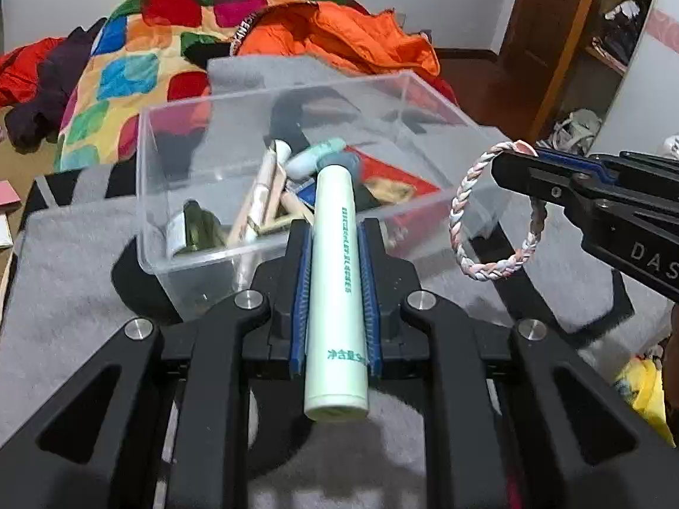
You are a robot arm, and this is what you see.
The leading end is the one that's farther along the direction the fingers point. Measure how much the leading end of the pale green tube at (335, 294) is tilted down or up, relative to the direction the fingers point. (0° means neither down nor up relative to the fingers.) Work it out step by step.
Ends: upper (332, 165); lower (338, 421)
Axis, lower to upper (right, down, forward): (-0.03, -0.73, 0.69)
Fingers: (-0.02, -0.55, 0.83)
Result: Up by 13 degrees.
